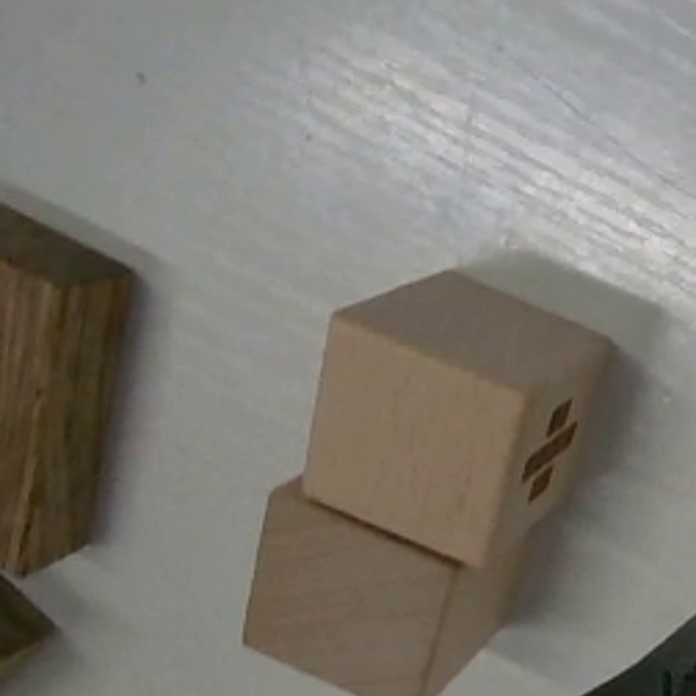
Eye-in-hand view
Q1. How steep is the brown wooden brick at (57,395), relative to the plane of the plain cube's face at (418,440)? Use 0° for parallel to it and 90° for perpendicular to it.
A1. 2 deg

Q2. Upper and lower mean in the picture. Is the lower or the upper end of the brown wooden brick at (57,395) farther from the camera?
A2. The lower end

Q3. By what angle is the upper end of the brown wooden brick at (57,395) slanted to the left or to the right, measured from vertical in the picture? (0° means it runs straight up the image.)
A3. 3 deg to the right

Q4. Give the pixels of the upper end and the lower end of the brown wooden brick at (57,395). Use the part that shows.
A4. (68,218) and (46,572)

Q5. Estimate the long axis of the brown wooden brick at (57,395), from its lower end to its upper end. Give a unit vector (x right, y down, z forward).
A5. x=0.17, y=-0.88, z=-0.44

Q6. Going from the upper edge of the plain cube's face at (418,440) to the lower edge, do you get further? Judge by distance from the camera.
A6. Yes

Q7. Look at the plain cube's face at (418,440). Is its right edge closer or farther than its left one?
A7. Closer

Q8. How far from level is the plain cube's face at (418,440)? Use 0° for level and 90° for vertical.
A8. 1 deg

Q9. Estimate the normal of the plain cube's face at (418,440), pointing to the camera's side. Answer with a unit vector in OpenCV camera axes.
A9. x=-0.56, y=0.25, z=-0.79

